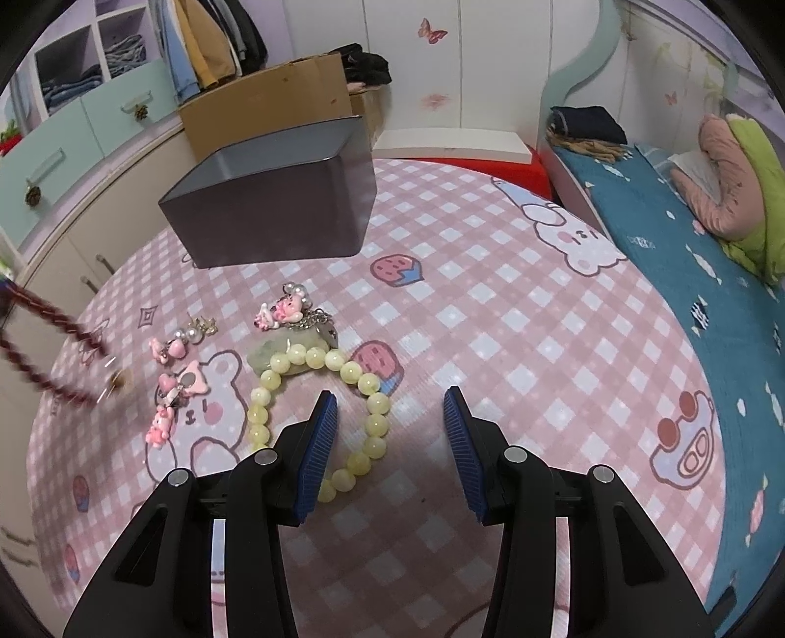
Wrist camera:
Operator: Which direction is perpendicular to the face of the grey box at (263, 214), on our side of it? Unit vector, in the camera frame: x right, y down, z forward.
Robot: (-0.09, 0.80, -0.59)
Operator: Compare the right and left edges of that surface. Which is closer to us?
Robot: Right
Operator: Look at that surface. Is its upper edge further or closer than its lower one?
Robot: Closer
